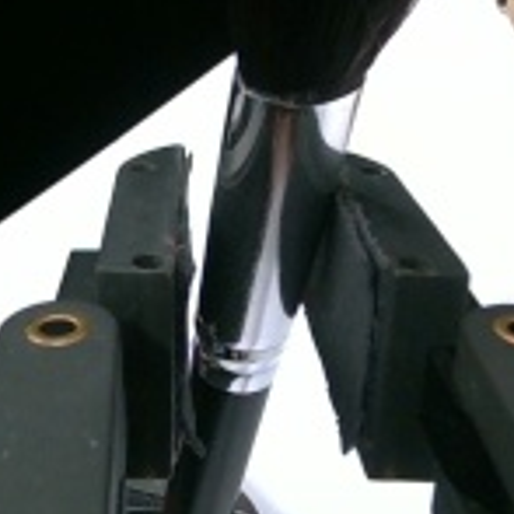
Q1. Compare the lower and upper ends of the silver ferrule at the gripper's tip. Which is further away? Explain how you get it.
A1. Ends: upper (296, 80); lower (231, 391)
Axis, lower to upper (right, down, forward): (0.17, -0.83, -0.54)
Result: the lower end

